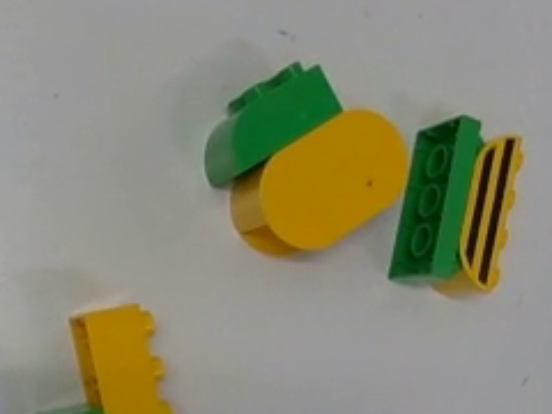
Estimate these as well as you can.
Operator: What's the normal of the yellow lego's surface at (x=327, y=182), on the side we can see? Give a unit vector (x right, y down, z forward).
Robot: [0.38, -0.12, -0.92]
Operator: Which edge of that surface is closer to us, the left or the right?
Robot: left
